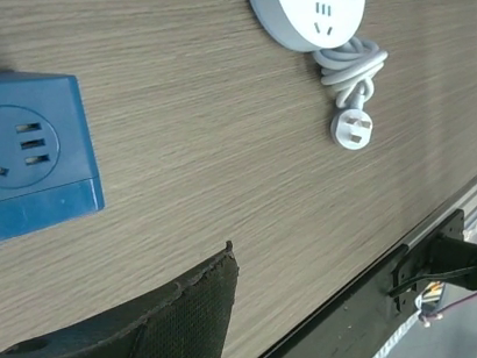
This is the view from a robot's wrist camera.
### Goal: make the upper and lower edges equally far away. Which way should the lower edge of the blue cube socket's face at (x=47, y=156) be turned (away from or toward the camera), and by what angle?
Turn it toward the camera by 4 degrees

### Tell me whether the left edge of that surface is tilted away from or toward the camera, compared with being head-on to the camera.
Toward

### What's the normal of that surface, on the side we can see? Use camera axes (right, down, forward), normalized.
x=0.64, y=0.09, z=-0.76

